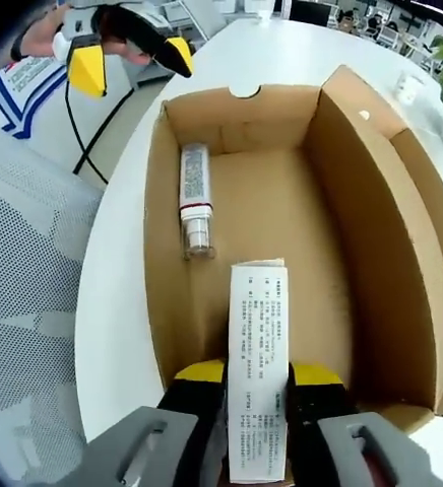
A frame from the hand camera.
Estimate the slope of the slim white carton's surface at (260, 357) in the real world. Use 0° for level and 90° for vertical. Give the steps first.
Normal (right, down, forward): [-0.10, -0.46, -0.88]
Up: [-0.13, -0.35, -0.93]
Result: 7°
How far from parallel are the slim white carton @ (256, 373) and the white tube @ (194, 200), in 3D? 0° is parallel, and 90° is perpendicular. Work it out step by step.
Ends: lower (253, 483); upper (258, 258)
Axis, upper to lower (right, down, forward): [-0.09, 0.88, -0.46]
Other ends: upper (193, 143); lower (198, 258)
Other axis, lower to upper: [-0.11, -0.96, 0.27]
Result: 16°
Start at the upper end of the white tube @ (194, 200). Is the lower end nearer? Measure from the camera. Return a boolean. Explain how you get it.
Ends: lower (198, 258); upper (193, 143)
Axis, upper to lower (right, down, forward): [0.11, 0.96, -0.27]
Result: True
